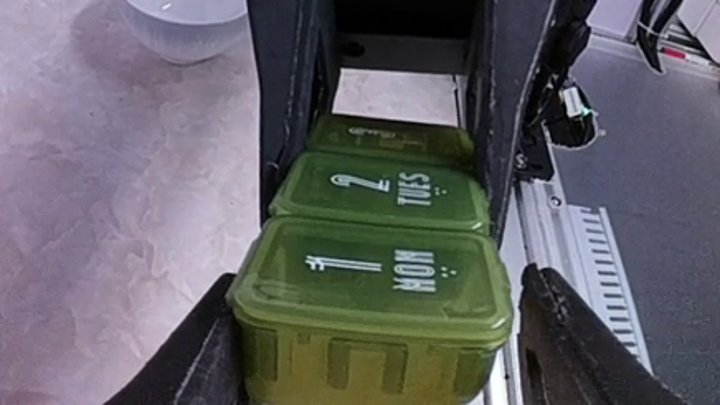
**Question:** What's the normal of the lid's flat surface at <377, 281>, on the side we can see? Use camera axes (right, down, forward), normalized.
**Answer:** (0.04, -0.84, -0.54)

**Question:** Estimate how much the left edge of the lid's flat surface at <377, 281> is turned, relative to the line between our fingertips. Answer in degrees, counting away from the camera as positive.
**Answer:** -5

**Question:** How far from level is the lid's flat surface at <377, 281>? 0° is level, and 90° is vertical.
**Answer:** 21°.

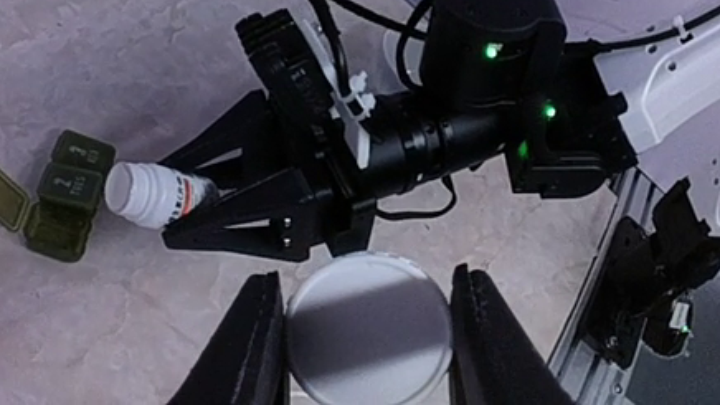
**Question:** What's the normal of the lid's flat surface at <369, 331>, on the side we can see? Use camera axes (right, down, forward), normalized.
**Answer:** (0.00, -0.15, -0.99)

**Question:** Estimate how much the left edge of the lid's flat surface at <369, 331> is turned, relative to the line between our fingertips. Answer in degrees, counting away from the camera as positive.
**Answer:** -1

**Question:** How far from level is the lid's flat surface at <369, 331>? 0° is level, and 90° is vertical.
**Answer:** 35°.

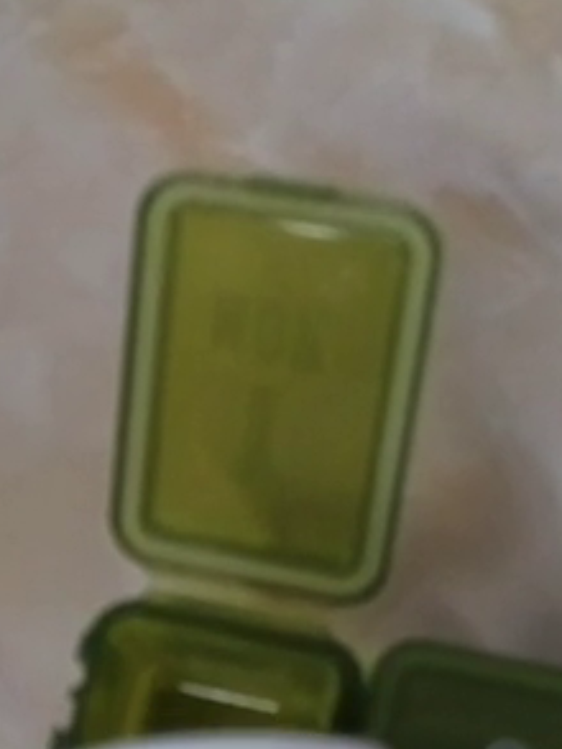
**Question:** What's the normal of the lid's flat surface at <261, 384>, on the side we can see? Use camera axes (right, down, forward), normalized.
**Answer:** (-0.18, 0.26, -0.95)

